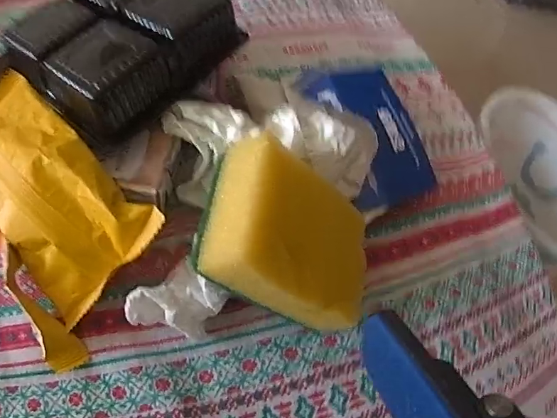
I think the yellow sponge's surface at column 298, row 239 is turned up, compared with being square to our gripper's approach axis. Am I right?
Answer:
Yes
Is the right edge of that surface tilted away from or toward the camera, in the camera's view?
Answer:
Away from the camera
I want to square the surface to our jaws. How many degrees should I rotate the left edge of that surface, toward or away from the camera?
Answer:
Turn it away from the camera by 34°
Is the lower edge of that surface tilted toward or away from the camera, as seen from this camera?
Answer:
Toward the camera
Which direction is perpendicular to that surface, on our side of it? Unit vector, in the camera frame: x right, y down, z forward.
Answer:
x=0.73, y=-0.17, z=-0.66
